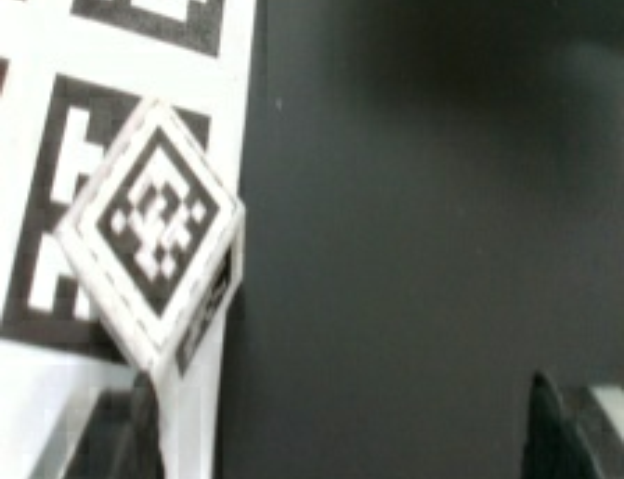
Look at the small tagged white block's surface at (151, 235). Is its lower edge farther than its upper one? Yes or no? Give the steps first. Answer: Normal (right, down, forward): x=0.17, y=-0.37, z=-0.91
Result: No.
